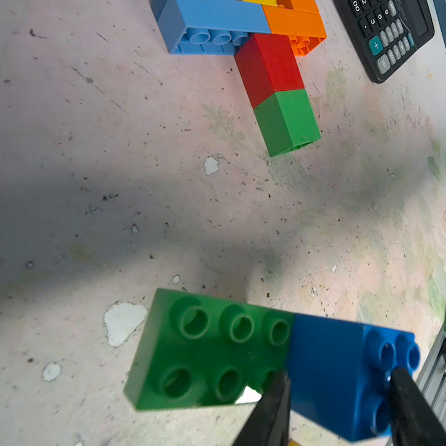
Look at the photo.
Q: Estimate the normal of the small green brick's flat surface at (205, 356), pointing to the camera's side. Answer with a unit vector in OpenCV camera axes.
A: [0.36, -0.10, -0.93]
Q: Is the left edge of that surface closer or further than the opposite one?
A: closer
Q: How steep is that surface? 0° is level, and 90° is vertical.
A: 2 degrees
